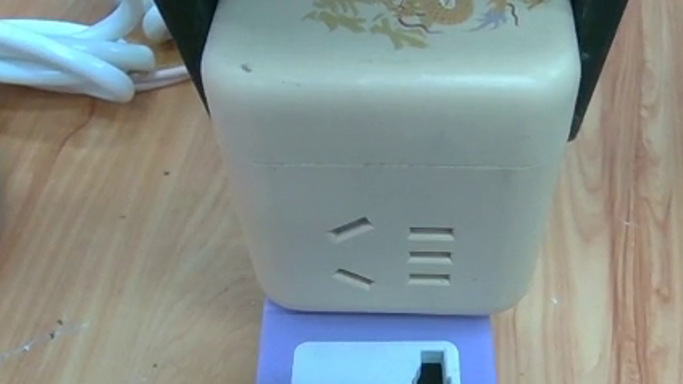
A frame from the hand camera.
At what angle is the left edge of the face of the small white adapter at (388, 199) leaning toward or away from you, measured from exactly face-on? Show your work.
Normal (right, down, forward): [-0.08, 0.69, -0.72]
Result: Away from me by 3 deg
